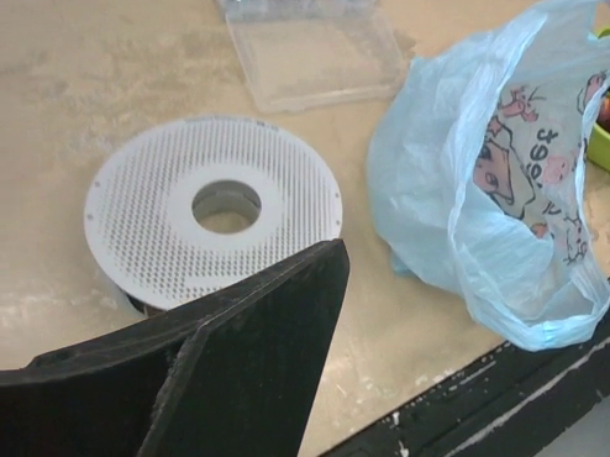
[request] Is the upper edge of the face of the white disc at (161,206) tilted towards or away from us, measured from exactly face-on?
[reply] Away from us
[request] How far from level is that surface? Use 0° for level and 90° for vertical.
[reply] 1 degree
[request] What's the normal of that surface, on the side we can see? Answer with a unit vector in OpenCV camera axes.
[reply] (0.14, -0.43, -0.89)
